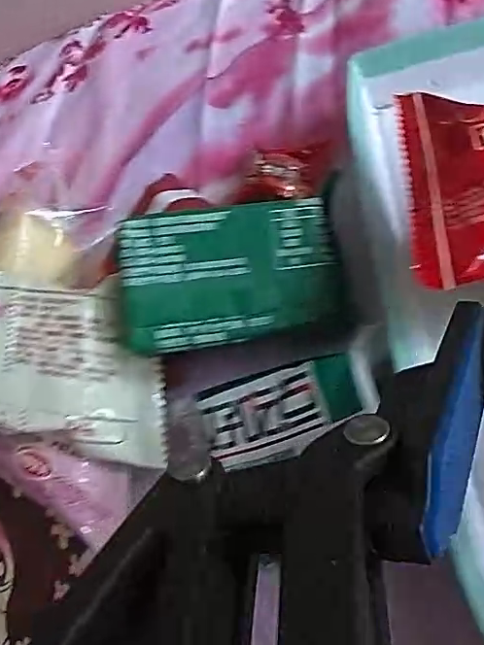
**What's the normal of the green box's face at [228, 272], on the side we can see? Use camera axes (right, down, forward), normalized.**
x=0.00, y=-0.05, z=-1.00

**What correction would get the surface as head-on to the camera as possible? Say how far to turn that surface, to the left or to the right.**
turn it 1° right

